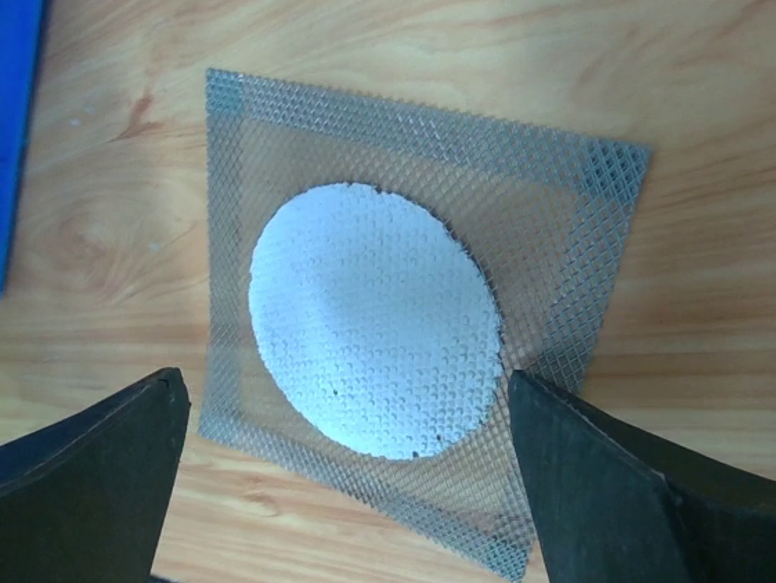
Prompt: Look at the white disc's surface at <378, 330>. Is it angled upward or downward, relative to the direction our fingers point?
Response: up

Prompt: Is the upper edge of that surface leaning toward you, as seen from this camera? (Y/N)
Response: Y

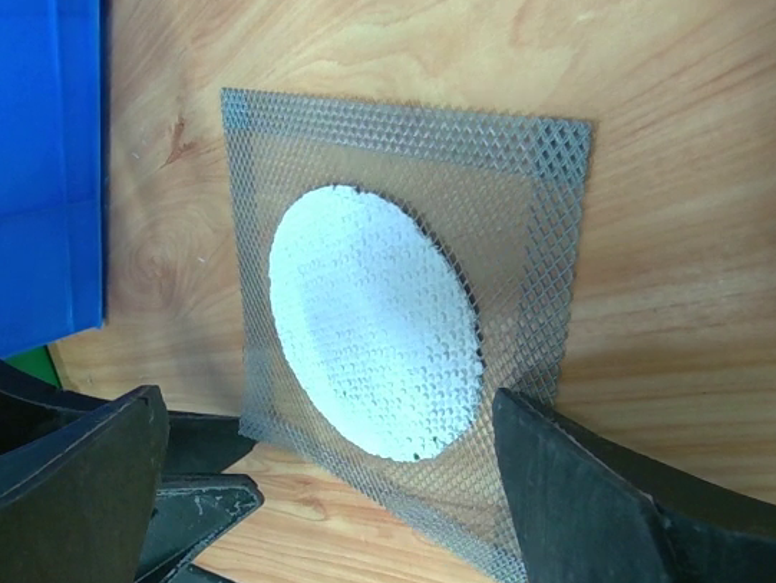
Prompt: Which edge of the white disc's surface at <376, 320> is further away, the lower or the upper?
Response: lower

